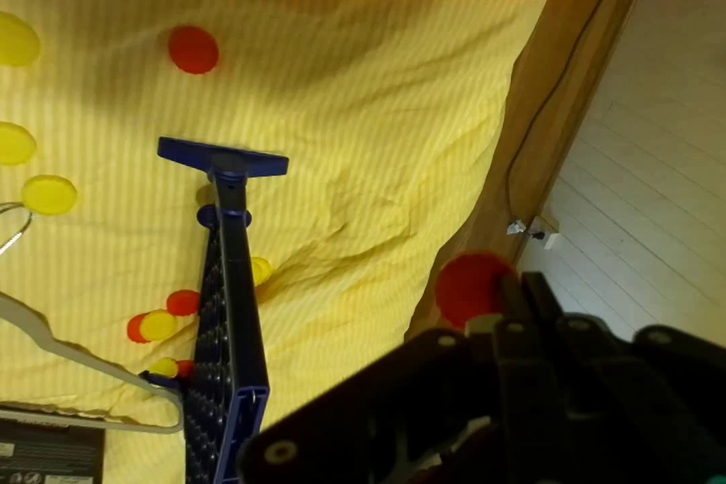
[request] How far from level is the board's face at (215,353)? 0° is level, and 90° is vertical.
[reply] 86 degrees
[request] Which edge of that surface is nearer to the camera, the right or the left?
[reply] The right edge
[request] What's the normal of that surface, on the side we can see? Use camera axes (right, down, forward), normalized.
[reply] [-0.93, -0.09, -0.36]
